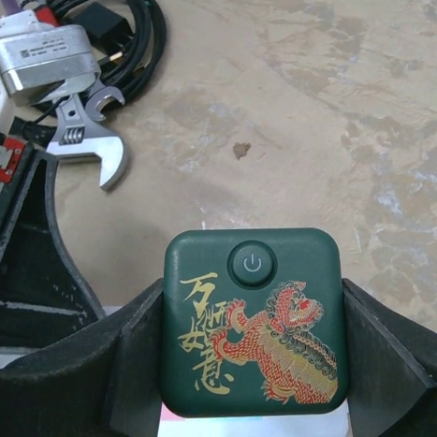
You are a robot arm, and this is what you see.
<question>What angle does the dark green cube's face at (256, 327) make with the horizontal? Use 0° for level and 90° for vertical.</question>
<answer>10°</answer>
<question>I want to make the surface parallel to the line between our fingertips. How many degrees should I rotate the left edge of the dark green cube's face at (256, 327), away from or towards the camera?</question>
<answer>turn it 1° away from the camera</answer>
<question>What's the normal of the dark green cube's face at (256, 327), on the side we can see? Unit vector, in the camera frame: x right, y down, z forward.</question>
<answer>[-0.08, -0.35, -0.93]</answer>
